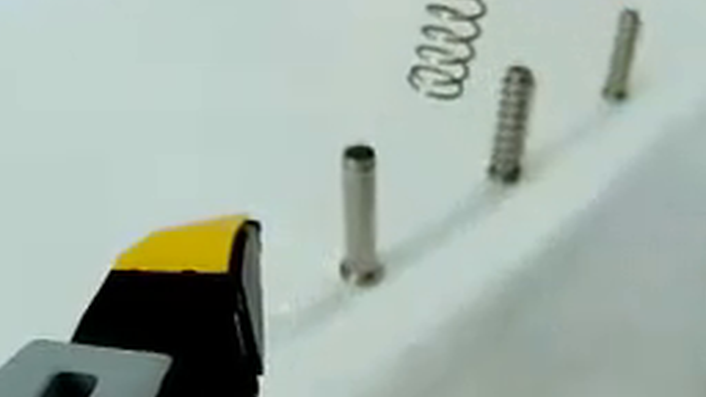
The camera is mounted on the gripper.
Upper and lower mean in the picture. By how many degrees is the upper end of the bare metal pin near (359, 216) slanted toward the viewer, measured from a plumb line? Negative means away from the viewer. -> 1
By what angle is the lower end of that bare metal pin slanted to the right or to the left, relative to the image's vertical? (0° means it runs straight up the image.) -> Right by 2°.
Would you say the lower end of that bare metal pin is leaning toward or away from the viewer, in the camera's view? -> Away.
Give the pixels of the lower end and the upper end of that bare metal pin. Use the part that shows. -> (363, 285) and (357, 147)
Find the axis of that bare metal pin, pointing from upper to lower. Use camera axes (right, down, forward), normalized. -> x=0.02, y=0.76, z=0.65
